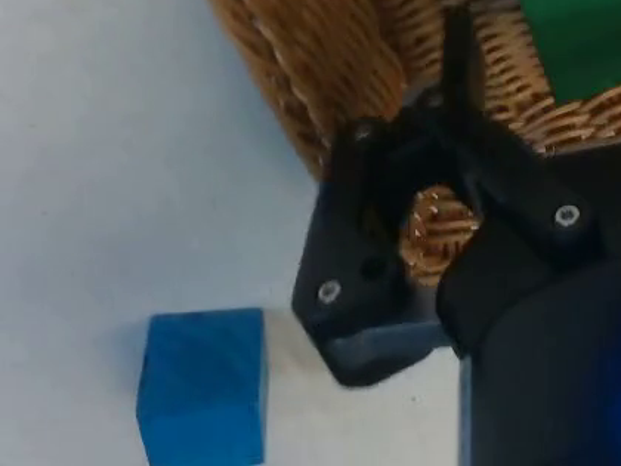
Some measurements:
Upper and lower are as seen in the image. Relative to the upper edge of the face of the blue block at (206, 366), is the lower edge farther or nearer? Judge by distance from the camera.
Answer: nearer
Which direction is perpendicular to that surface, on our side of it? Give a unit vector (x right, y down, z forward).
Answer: [-0.03, -0.67, -0.74]
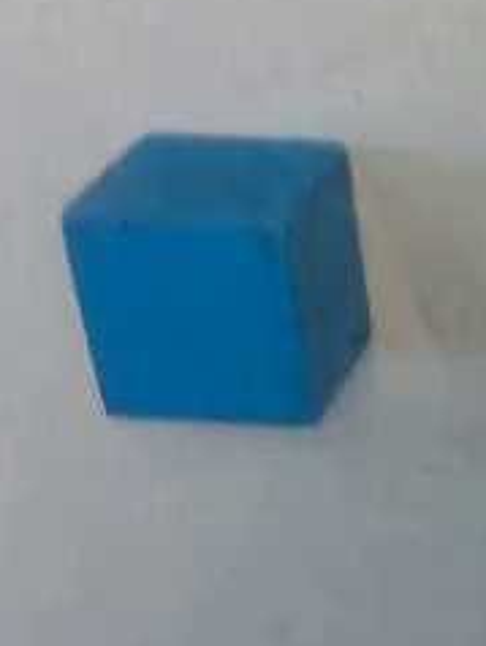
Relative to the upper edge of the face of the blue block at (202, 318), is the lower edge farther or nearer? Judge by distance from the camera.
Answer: farther
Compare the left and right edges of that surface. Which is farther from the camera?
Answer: the left edge
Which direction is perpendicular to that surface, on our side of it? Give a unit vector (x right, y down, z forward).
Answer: [-0.33, 0.44, -0.83]
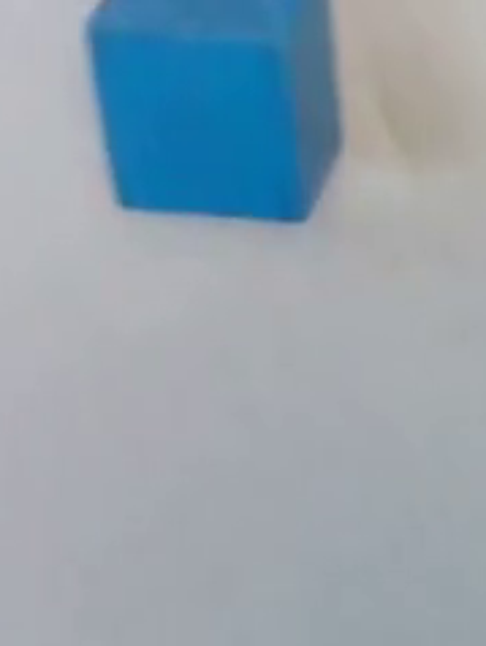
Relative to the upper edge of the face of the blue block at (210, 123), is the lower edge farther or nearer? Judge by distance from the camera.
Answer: farther
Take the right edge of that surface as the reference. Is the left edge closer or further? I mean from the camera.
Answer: further
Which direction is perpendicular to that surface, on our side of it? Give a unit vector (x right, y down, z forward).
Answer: [-0.25, 0.52, -0.81]
